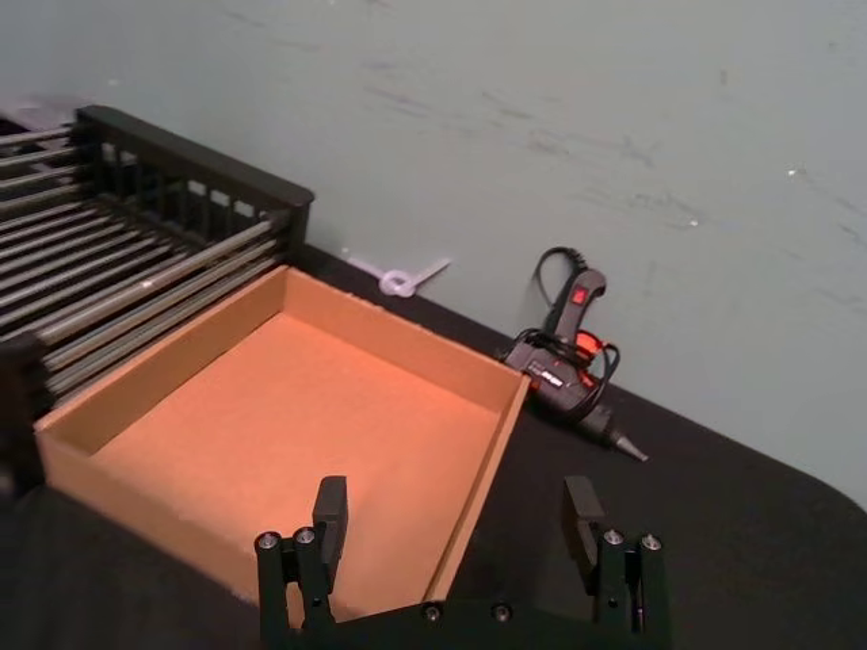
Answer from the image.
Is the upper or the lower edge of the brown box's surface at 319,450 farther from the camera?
the upper edge

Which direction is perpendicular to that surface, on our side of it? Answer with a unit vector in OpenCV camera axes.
[0.25, -0.80, -0.55]

